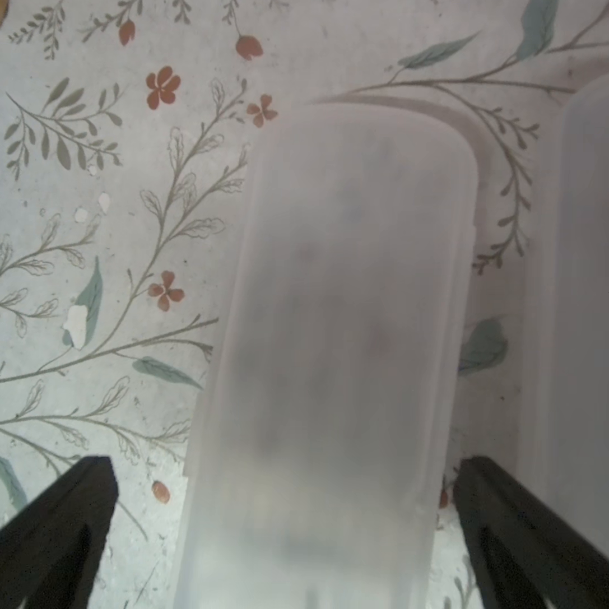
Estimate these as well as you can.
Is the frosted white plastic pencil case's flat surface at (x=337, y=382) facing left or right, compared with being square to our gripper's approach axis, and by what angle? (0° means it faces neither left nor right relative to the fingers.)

Left by 13 deg

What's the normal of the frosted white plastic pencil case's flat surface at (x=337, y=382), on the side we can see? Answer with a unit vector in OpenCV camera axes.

[-0.14, -0.02, -0.99]

